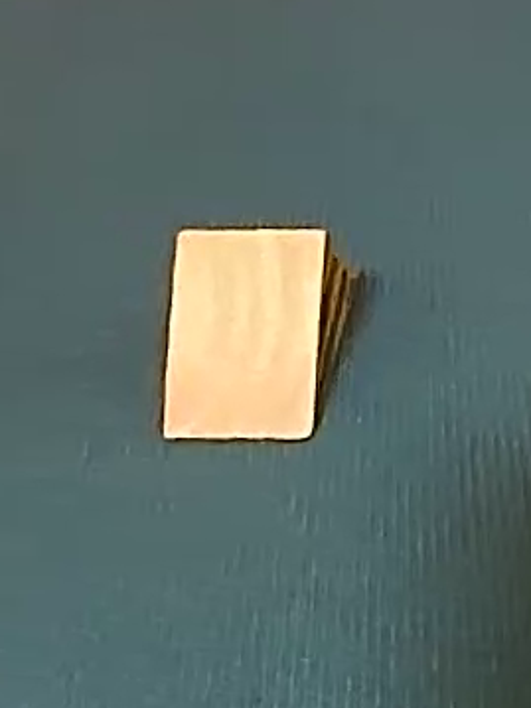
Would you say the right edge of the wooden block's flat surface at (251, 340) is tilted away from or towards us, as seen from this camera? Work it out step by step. Normal (right, down, forward): (-0.19, -0.15, -0.97)
Result: towards
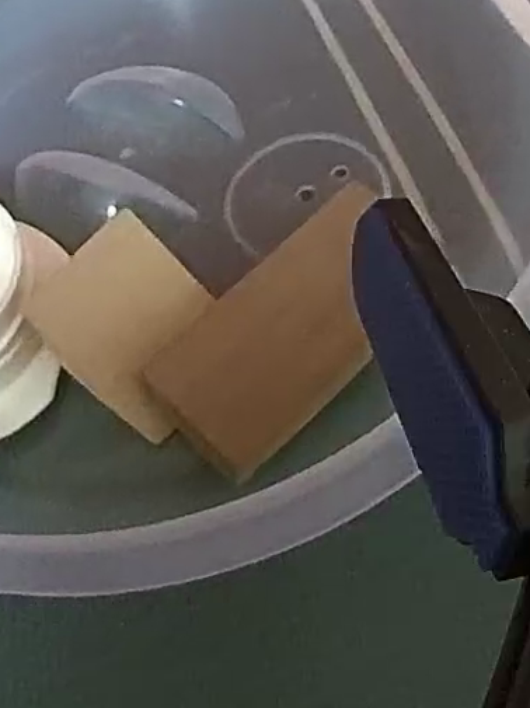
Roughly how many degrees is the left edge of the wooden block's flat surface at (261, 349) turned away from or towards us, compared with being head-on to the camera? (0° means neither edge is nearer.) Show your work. Normal (right, down, forward): (-0.02, -0.36, -0.93)
Result: away by 1 deg
